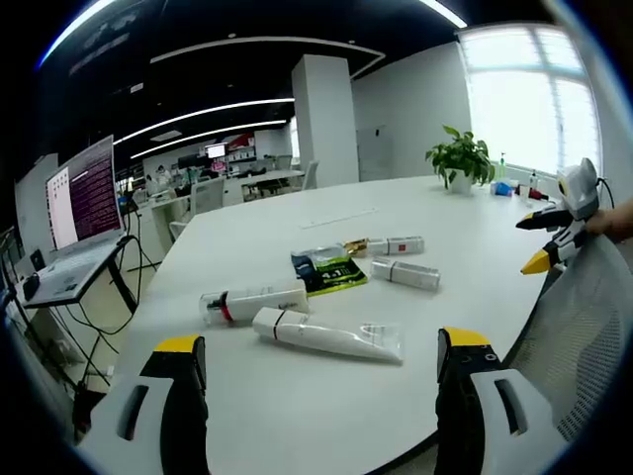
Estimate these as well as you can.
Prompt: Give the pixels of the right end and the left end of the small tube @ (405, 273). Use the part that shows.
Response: (439, 281) and (371, 265)

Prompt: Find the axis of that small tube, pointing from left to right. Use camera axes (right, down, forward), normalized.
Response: x=0.78, y=0.16, z=-0.61

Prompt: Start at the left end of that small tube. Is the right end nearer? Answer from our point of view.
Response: yes

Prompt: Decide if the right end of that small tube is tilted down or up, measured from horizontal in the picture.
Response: down

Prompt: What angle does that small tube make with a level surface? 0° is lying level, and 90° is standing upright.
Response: 1°

